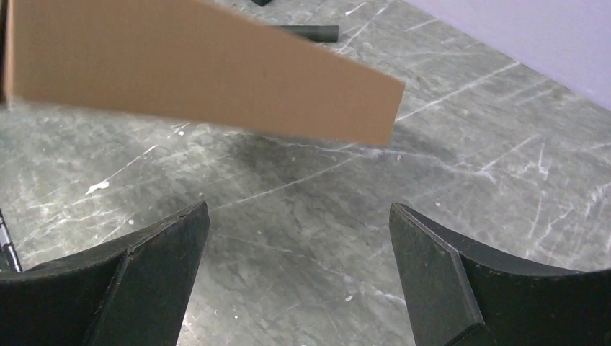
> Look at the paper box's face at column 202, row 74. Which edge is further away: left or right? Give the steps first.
Normal (right, down, forward): (0.67, 0.31, -0.67)
Result: Right.
